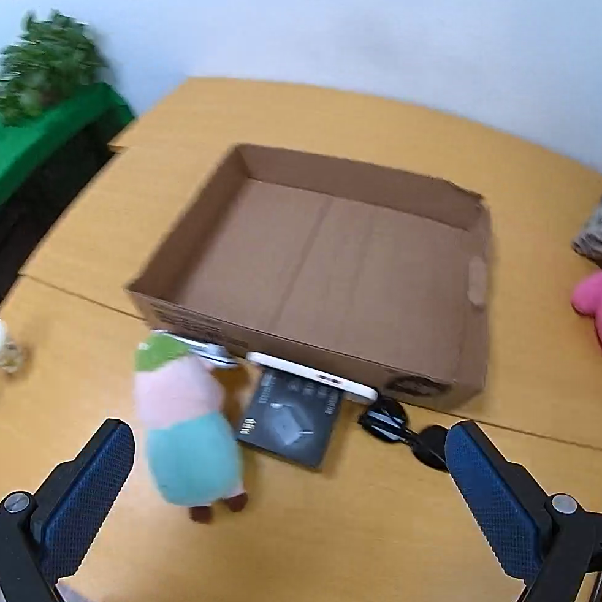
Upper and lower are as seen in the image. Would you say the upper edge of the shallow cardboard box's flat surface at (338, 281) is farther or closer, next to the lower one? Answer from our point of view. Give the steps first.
Normal (right, down, forward): (-0.01, -0.53, -0.85)
Result: Farther.
